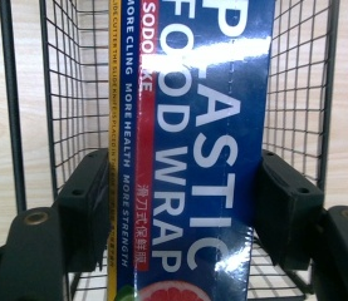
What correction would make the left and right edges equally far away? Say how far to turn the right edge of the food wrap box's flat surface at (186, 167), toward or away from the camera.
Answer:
Turn it toward the camera by 7 deg.
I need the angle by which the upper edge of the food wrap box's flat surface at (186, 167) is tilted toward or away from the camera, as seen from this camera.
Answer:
Toward the camera by 10 deg.
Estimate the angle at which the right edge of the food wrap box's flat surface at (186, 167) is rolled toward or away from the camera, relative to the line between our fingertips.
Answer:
0 deg.
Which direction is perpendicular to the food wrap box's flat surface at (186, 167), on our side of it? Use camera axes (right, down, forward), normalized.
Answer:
x=0.08, y=0.10, z=-0.99
